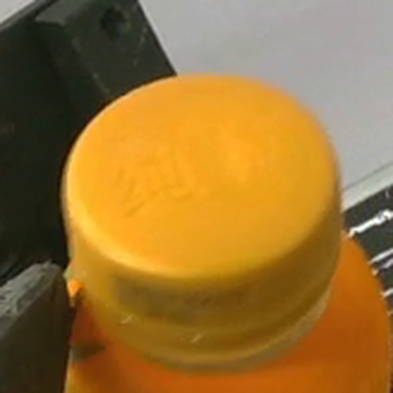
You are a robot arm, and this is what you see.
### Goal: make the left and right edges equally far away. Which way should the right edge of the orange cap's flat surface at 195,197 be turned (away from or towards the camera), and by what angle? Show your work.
Normal (right, down, forward): x=-0.09, y=-0.58, z=-0.81
Result: turn it 7 degrees away from the camera

